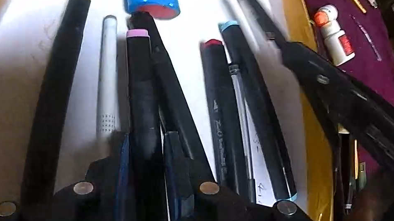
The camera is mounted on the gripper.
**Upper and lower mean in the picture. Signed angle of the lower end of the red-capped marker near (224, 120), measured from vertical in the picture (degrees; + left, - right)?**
-10

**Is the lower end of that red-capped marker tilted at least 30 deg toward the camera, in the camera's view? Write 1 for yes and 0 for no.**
0

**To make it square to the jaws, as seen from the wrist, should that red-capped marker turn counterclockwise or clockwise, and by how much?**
Turn it clockwise by 6 deg

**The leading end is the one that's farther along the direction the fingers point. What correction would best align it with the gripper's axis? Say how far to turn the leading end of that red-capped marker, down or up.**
Turn it down by 49 deg

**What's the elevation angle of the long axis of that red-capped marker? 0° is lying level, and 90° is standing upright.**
4 deg

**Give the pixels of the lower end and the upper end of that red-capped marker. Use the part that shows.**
(235, 200) and (208, 40)

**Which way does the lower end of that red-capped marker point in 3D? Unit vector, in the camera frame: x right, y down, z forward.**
[0.15, 0.95, -0.27]

